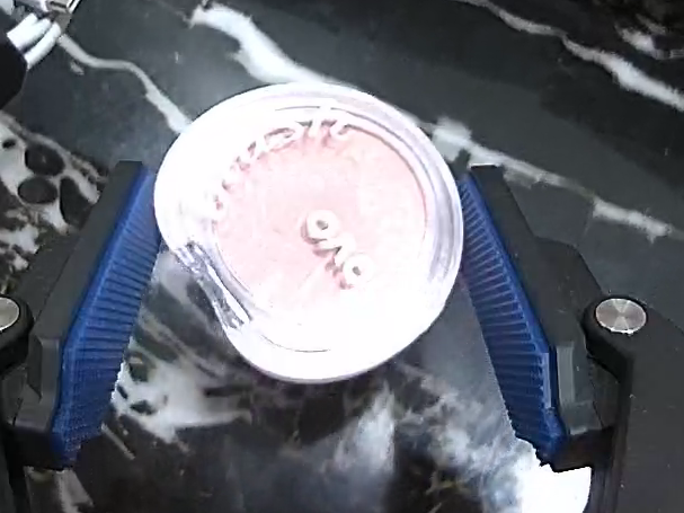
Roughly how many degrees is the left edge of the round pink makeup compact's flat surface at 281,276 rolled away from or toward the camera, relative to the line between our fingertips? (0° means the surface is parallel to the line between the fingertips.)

2 deg away from the camera

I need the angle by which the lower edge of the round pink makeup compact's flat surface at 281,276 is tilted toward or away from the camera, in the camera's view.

14 deg toward the camera

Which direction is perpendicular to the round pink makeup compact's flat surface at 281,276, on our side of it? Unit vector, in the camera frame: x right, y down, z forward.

(0.02, -0.26, -0.97)

